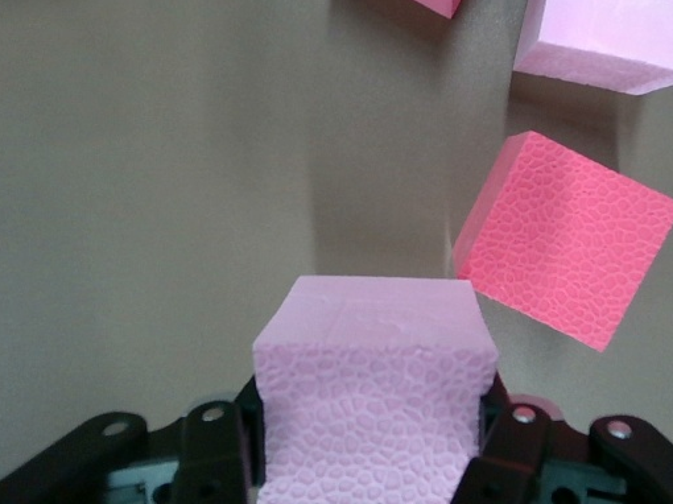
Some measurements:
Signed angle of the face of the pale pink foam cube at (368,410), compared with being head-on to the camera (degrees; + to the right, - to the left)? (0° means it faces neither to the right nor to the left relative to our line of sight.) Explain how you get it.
Normal (right, down, forward): (-0.11, 0.29, -0.95)
Result: -3
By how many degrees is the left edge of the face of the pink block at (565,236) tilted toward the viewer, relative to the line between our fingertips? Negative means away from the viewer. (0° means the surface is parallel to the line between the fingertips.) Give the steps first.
Normal (right, down, forward): (-0.21, 0.18, -0.96)
Line between the fingertips: (0.99, -0.01, -0.15)
Result: -3
